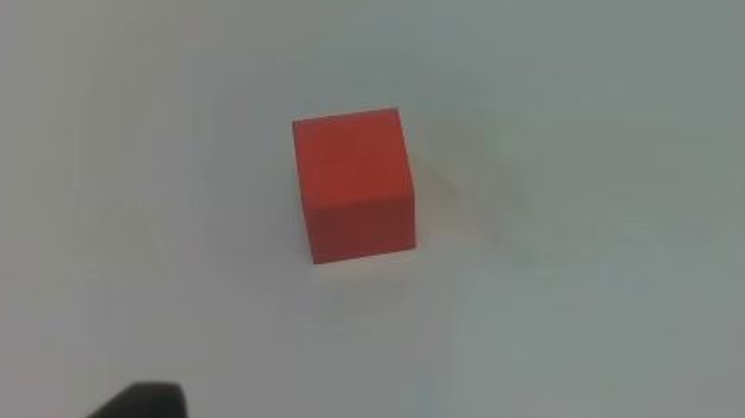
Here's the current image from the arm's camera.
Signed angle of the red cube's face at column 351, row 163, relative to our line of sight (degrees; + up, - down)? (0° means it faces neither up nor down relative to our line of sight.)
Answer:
34
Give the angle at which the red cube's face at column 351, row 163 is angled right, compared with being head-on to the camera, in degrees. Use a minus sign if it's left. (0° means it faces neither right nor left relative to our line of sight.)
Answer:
-2
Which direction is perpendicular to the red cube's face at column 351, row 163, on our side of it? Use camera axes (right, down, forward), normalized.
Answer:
(-0.02, -0.52, -0.85)
